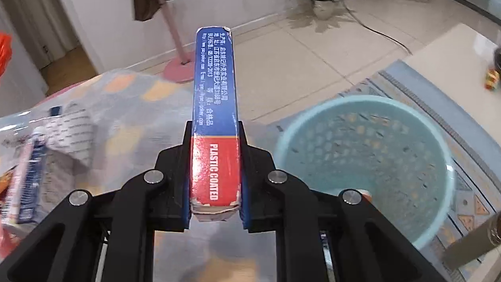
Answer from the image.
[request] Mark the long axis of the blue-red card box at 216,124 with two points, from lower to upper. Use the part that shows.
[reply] 218,220 and 214,26
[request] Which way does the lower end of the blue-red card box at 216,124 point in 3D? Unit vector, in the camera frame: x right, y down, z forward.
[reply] [0.09, 0.93, -0.35]
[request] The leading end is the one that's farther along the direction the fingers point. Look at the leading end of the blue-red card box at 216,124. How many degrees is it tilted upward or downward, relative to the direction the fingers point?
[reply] 38° upward
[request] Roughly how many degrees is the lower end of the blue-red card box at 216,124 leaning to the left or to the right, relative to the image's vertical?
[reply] 1° to the right
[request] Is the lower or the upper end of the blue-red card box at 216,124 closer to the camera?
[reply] the lower end
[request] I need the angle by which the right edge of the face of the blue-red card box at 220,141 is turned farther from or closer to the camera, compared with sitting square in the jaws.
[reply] 3° closer to the camera
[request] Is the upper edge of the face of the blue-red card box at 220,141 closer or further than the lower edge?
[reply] further
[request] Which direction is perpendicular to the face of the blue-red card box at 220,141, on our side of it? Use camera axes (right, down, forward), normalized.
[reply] [0.08, -0.37, -0.93]
